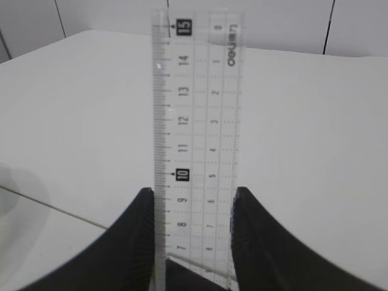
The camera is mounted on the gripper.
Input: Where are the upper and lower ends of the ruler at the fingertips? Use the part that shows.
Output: (196, 10) and (194, 290)
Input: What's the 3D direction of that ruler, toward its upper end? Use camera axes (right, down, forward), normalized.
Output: (0.01, -0.97, -0.26)
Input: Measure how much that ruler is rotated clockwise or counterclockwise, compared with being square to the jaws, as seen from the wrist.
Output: 0°
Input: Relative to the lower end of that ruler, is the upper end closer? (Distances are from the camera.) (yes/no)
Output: Yes
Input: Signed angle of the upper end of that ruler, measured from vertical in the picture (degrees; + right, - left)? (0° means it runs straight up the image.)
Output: 0
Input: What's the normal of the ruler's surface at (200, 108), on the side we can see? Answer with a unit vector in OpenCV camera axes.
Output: (0.01, 0.23, -0.97)
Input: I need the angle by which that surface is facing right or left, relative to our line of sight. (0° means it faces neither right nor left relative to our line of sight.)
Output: 2° right
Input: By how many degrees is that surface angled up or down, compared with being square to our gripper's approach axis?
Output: 14° up
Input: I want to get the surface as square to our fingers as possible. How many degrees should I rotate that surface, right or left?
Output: Turn it 1° right
